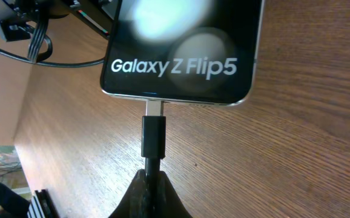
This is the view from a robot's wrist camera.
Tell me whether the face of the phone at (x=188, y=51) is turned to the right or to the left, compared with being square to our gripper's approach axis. Left
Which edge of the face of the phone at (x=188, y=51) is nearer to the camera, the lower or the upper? Lower
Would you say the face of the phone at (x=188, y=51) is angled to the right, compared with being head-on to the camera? No
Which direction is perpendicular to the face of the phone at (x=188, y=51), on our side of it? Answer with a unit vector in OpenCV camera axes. x=-0.29, y=-0.20, z=-0.94
